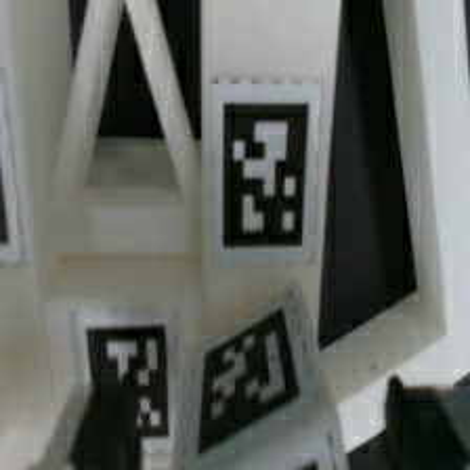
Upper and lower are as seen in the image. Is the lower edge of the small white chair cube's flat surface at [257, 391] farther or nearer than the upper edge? nearer
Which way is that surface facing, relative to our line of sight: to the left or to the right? to the left
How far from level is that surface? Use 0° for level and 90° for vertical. 87°
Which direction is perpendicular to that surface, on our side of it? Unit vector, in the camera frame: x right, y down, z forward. (-0.33, -0.89, -0.32)
